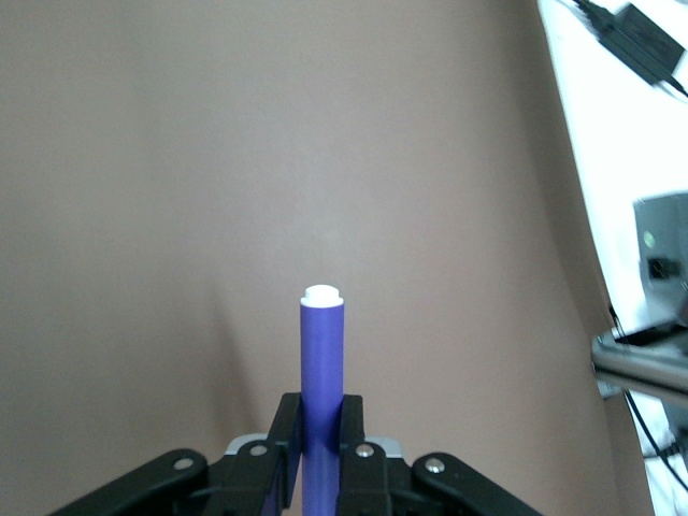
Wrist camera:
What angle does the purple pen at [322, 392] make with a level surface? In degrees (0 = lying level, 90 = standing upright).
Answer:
6°
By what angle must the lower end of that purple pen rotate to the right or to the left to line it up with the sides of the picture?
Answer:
Turn it to the right by 1°
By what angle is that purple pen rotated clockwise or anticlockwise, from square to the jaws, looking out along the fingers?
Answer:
Clockwise by 3°
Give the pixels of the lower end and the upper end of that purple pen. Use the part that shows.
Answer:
[319, 515] and [324, 285]
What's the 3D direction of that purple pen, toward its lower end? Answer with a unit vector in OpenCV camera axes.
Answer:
[-0.03, 1.00, 0.06]
